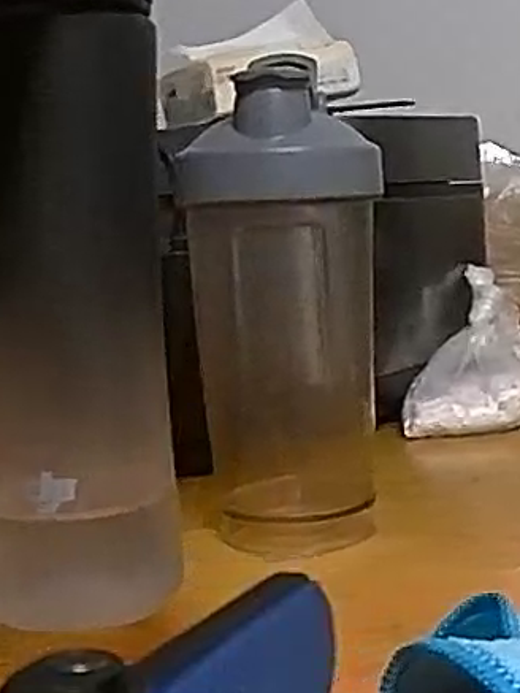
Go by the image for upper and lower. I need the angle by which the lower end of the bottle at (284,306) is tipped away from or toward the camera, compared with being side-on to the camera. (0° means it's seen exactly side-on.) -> Away from the camera by 11 degrees
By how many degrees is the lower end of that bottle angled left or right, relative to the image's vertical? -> Right by 3 degrees
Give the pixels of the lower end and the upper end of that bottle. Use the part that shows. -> (304,556) and (277,56)
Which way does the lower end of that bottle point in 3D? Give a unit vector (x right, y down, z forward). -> [0.07, 0.98, 0.21]
